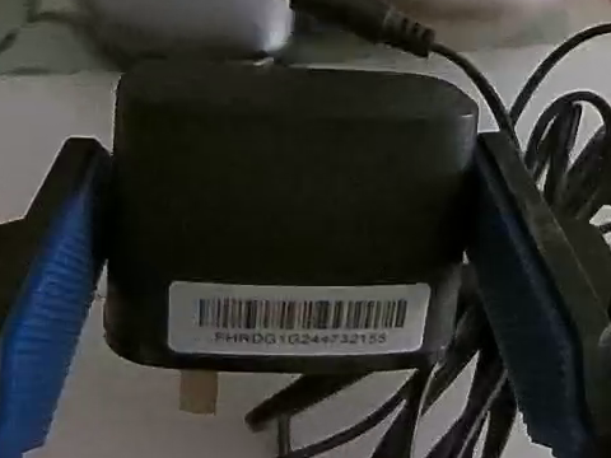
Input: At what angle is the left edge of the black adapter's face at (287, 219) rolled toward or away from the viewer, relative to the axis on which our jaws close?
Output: 3 degrees toward the viewer.
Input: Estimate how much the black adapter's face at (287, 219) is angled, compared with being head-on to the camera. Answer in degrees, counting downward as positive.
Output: 8
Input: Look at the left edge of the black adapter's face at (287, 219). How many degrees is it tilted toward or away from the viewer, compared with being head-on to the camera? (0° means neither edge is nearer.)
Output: 3 degrees toward the viewer.
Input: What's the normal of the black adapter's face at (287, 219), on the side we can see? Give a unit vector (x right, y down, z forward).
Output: x=0.08, y=0.15, z=-0.99
